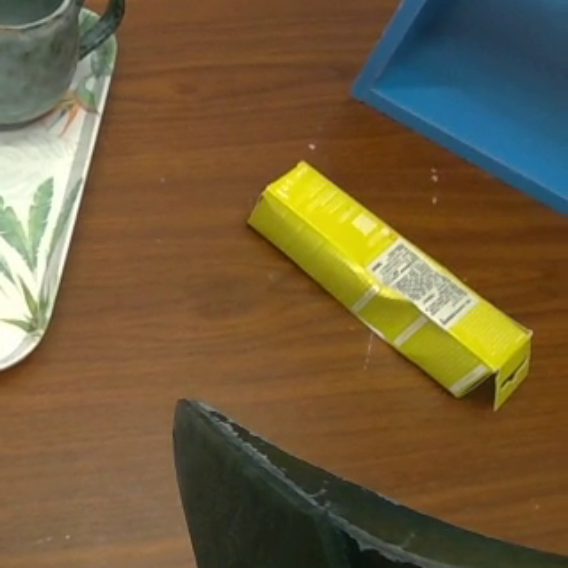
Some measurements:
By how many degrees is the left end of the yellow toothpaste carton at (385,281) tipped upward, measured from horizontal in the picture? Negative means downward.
39
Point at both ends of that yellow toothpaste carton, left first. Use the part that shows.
(268,186) and (519,390)
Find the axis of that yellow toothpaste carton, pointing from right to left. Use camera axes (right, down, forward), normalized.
(-0.73, -0.67, 0.11)
